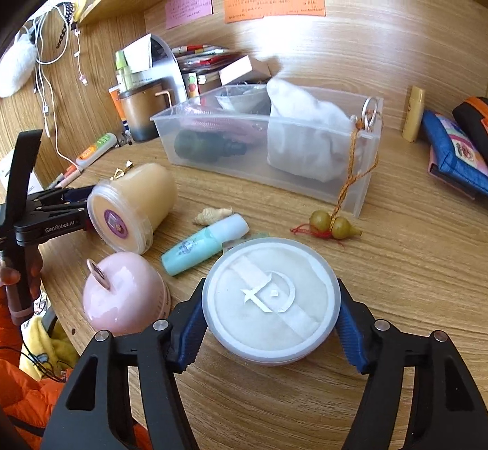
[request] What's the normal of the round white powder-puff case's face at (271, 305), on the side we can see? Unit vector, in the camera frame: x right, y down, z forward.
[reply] x=-0.08, y=-0.61, z=-0.79
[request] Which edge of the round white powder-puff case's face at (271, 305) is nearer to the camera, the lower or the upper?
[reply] Lower.
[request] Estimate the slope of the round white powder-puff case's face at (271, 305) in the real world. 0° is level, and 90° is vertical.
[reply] 7 degrees.
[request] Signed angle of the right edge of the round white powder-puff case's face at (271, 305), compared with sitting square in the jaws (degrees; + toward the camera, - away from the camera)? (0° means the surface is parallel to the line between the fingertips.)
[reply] -1
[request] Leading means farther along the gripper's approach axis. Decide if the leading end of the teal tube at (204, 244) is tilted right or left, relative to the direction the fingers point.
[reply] Right.
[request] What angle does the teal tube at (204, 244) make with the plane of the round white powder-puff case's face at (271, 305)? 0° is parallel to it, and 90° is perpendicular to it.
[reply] 4 degrees.
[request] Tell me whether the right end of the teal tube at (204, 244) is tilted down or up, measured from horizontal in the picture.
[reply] Up.
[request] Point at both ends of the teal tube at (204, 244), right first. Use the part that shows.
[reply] (245, 219) and (165, 269)
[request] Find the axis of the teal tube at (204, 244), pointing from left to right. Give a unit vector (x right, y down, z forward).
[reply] x=0.83, y=-0.50, z=0.22
